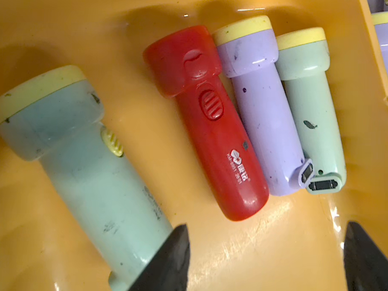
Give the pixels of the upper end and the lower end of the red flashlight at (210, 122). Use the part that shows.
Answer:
(170, 34) and (252, 214)
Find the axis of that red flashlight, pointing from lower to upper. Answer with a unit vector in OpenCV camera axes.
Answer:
(-0.46, -0.87, -0.18)
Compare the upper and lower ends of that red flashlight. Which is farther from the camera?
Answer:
the lower end
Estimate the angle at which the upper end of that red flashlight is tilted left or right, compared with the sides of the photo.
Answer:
25° left
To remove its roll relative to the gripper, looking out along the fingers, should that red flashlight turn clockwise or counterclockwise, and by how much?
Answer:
turn it 27° clockwise
